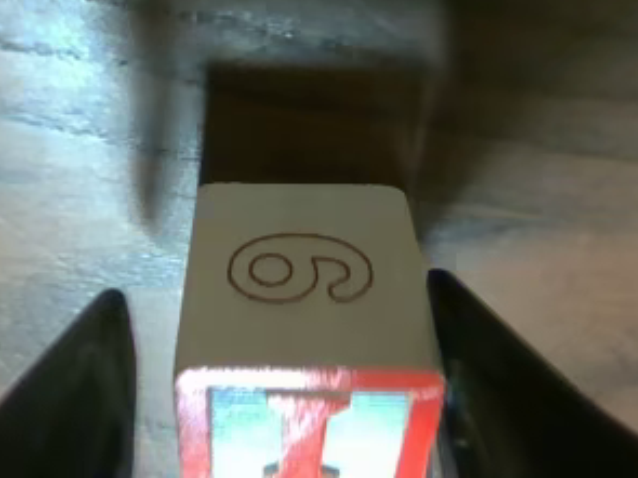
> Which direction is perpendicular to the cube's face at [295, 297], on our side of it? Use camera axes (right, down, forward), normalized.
(0.05, -0.72, -0.70)
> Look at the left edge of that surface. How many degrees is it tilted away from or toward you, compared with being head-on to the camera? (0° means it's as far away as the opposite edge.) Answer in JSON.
{"direction": "toward", "degrees": 2}
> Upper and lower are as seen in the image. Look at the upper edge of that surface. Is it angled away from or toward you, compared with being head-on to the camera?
away
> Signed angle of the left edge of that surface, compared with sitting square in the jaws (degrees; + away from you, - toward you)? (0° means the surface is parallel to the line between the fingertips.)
0
